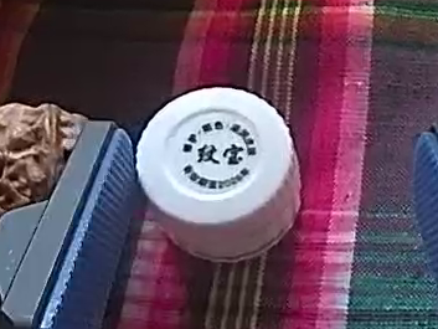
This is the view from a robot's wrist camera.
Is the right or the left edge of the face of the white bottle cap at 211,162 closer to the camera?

Right.

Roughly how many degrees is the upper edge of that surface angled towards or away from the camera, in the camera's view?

24° away.

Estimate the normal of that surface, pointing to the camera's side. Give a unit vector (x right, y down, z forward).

(-0.16, -0.41, -0.90)

